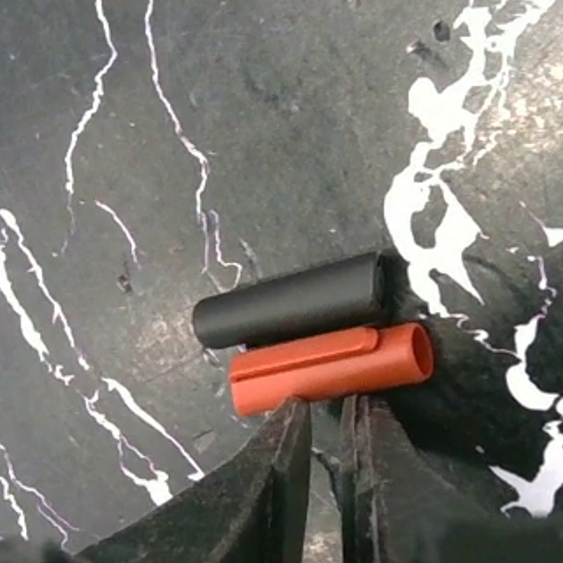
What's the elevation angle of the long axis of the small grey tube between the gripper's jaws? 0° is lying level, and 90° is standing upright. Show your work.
Ends: right (391, 284); left (193, 330)
Axis, left to right (right, down, forward): x=0.84, y=-0.21, z=-0.50
Up: x=-0.47, y=0.18, z=-0.86
Result: 0 degrees
